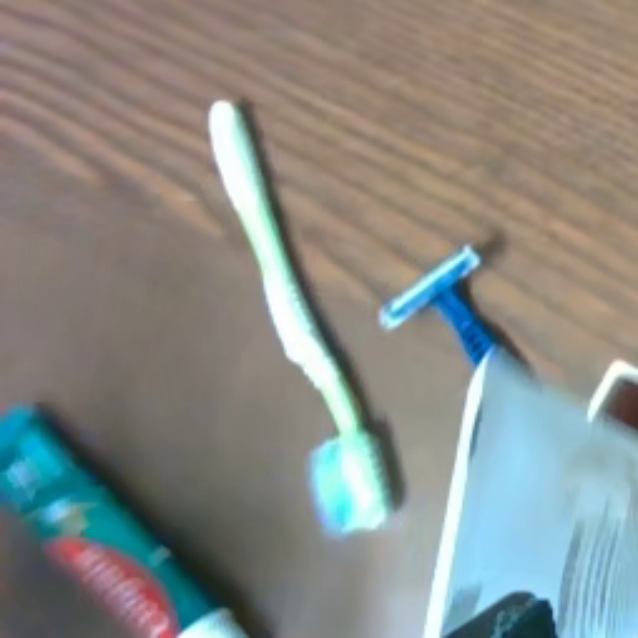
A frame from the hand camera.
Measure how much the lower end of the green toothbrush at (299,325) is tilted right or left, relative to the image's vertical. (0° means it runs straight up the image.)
21 deg right
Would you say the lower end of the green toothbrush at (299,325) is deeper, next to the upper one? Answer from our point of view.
no
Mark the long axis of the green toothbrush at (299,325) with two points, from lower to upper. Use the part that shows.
(378,526) and (212,102)
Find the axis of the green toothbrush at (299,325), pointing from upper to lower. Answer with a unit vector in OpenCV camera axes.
x=0.29, y=0.88, z=-0.38
